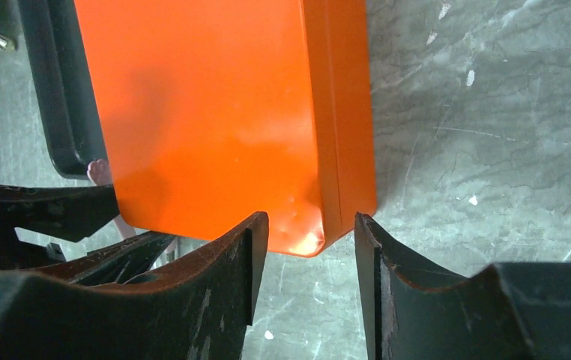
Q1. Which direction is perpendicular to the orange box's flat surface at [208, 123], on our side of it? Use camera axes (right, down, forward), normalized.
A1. x=-0.61, y=0.20, z=-0.76

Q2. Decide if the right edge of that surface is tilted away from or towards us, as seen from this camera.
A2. towards us

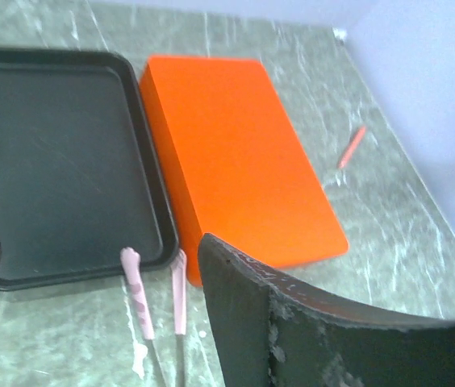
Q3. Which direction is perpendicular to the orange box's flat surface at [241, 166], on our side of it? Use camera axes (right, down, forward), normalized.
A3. x=0.49, y=-0.43, z=-0.76

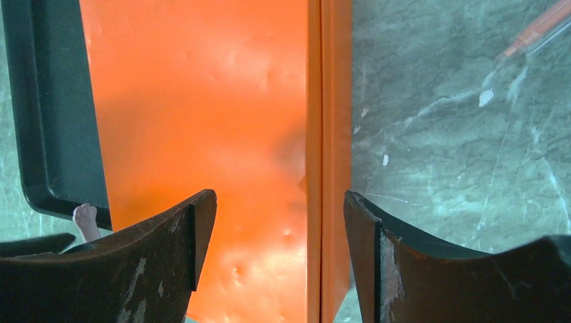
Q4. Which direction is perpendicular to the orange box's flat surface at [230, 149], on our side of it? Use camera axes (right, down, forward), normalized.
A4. x=-0.44, y=0.12, z=-0.89

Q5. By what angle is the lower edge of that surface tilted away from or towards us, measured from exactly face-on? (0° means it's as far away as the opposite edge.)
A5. away from us by 6 degrees

